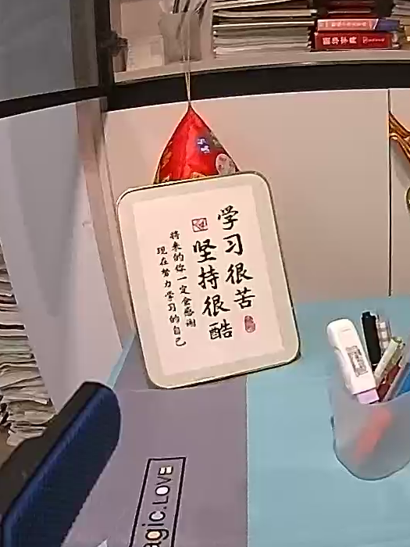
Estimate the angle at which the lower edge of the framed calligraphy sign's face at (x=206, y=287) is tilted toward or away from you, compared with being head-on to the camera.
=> 2° toward me
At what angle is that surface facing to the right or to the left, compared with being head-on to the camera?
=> 4° to the right
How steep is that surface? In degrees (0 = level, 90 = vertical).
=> 64°
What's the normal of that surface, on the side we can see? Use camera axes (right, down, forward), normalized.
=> x=0.07, y=-0.06, z=-1.00
